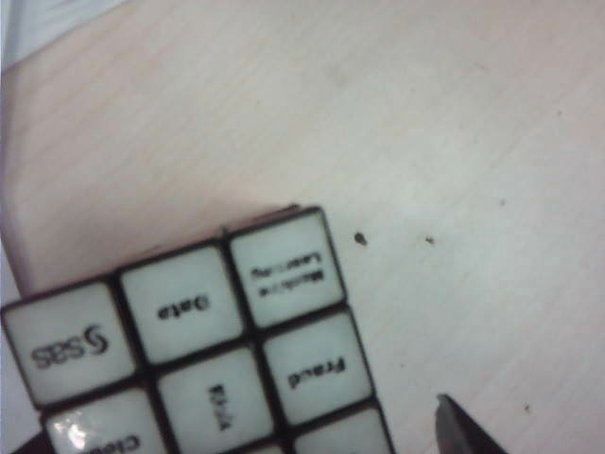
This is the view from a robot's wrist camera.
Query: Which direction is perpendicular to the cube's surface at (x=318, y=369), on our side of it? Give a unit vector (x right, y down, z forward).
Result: [0.16, 0.06, -0.99]
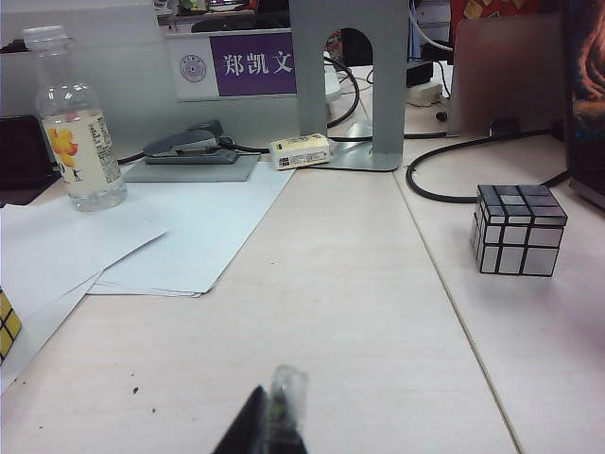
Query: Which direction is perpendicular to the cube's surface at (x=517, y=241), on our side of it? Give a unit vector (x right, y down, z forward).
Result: [-0.17, 0.50, -0.85]
